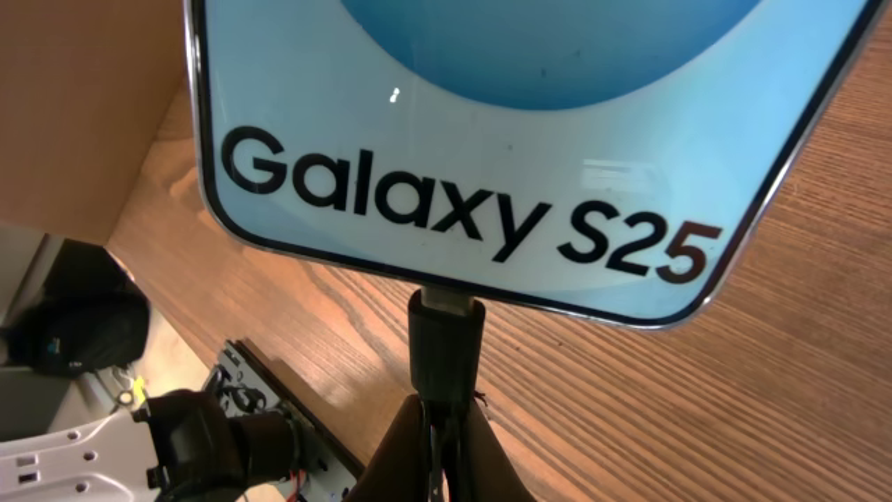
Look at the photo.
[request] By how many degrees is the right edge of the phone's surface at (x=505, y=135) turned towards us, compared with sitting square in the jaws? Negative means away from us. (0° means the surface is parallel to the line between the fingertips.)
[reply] 7
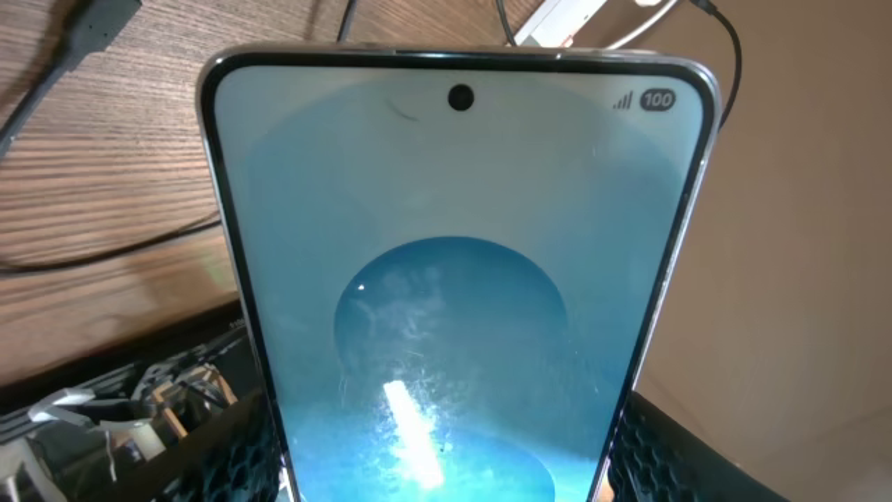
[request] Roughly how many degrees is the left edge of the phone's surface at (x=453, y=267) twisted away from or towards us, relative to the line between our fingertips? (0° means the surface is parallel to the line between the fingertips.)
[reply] Towards by 1 degree
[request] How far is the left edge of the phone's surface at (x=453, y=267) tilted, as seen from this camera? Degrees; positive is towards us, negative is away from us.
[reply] 2
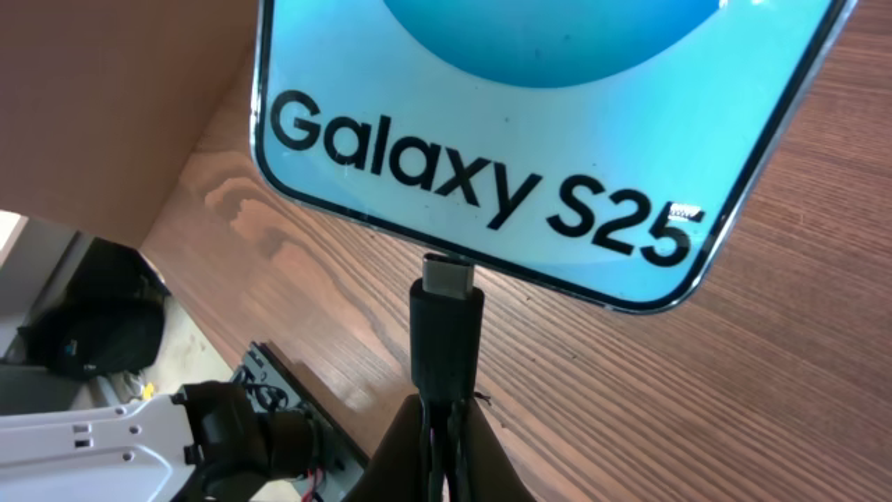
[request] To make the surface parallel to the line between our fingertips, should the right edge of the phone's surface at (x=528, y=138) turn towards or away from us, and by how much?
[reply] Turn it away from us by 13 degrees
